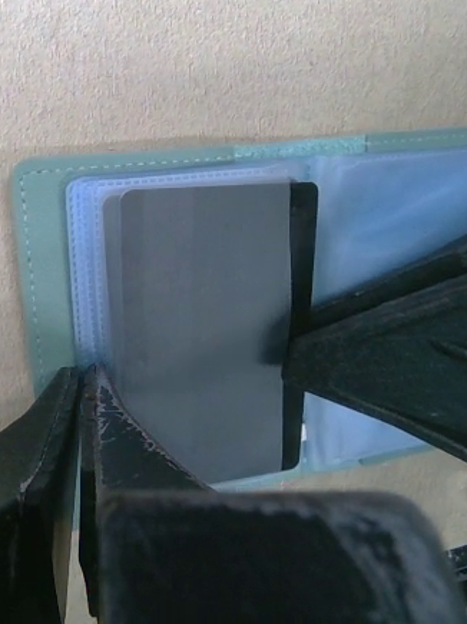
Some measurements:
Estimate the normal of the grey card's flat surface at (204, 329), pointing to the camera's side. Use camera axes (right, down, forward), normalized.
[0.41, 0.22, -0.89]
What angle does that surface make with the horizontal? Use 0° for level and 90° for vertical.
2°.
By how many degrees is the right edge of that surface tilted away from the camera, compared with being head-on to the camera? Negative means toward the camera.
22
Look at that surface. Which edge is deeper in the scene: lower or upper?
Lower.
